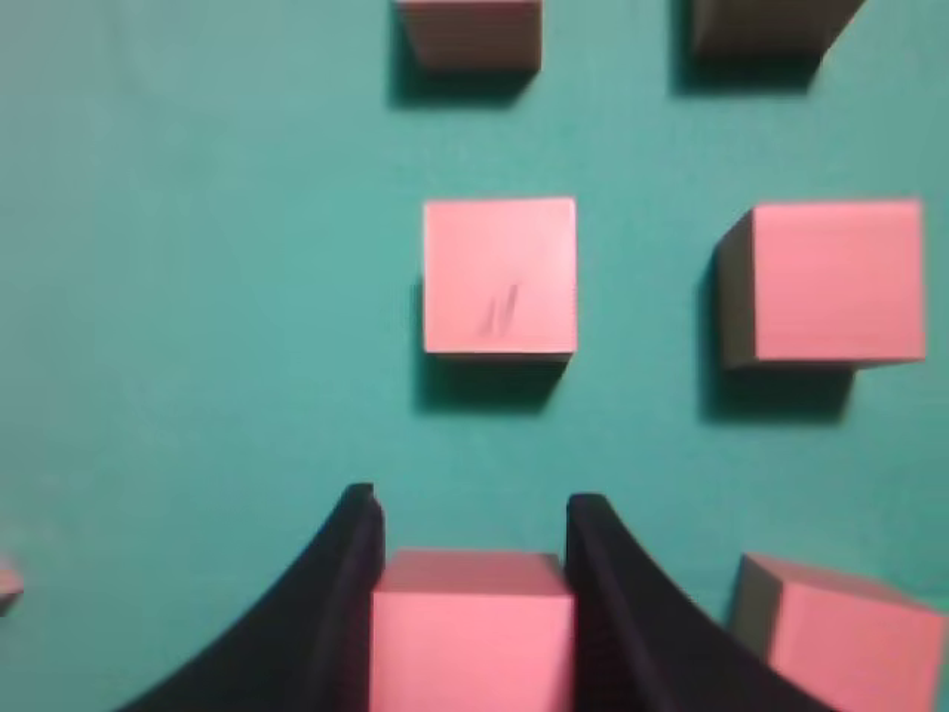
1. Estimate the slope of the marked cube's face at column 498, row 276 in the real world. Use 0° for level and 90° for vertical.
3 deg
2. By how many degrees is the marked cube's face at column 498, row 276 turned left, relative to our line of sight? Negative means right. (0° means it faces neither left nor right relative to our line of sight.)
3
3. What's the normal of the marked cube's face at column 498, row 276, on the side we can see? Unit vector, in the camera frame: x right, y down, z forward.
[-0.09, 0.00, -1.00]
